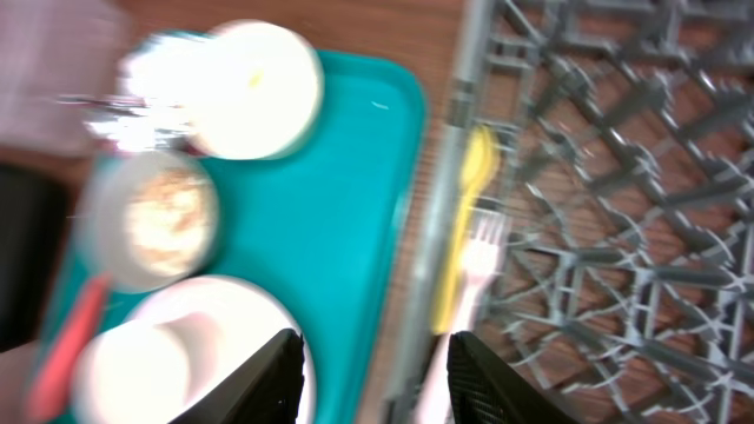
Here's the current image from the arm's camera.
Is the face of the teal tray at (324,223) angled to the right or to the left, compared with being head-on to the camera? Left.
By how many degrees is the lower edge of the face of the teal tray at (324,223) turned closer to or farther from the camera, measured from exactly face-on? Closer by 5 deg.
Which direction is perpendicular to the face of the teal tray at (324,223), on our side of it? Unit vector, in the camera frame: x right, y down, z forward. [-0.18, -0.12, -0.98]
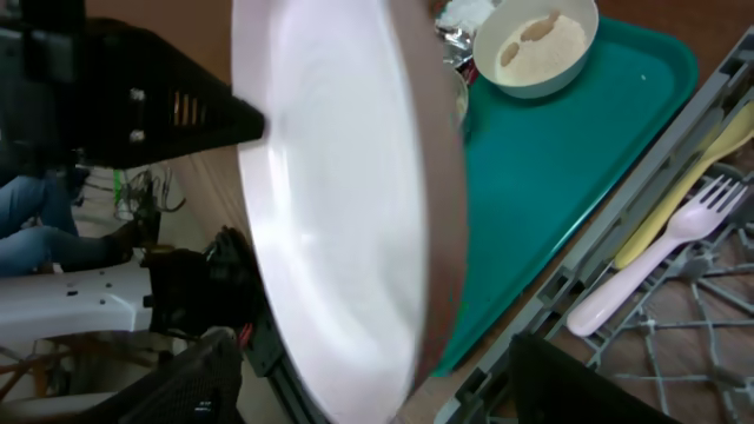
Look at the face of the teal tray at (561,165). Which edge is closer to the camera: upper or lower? Lower.
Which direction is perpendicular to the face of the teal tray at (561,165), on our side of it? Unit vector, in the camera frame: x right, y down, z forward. [-0.53, -0.27, -0.80]
